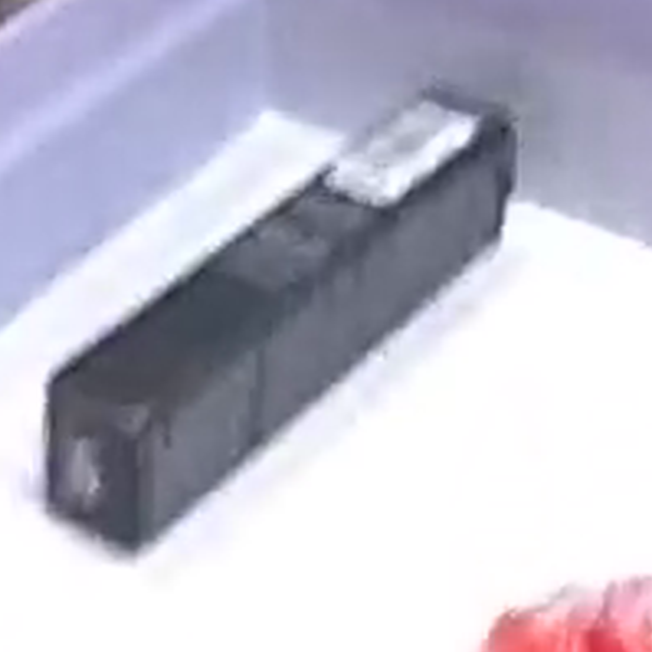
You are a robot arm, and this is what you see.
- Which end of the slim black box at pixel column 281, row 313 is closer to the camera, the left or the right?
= The left end.
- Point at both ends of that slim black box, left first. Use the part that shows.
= column 55, row 511 and column 506, row 116
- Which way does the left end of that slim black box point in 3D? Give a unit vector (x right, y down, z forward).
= [-0.55, 0.49, -0.68]
